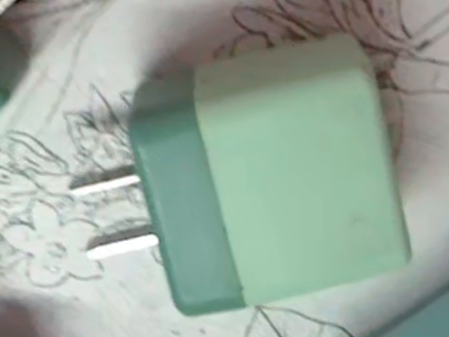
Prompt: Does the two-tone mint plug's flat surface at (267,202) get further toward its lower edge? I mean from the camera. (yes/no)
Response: Yes

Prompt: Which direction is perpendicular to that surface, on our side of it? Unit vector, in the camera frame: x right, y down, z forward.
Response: (-0.02, 0.37, -0.93)

